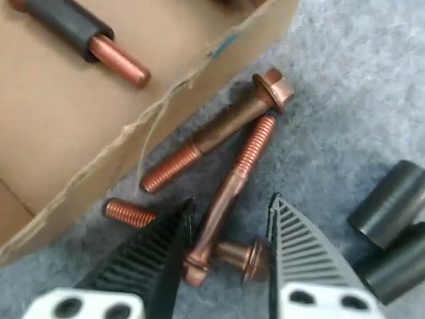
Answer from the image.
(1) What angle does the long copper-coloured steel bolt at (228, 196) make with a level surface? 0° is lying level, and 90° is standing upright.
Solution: 13°
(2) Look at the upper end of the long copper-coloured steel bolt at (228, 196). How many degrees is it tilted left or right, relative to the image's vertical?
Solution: right by 27°
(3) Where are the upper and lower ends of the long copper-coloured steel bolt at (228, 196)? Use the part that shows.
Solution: (268, 115) and (185, 281)
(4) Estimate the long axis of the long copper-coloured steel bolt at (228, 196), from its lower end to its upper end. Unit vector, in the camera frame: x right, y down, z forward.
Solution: [0.46, -0.87, 0.18]
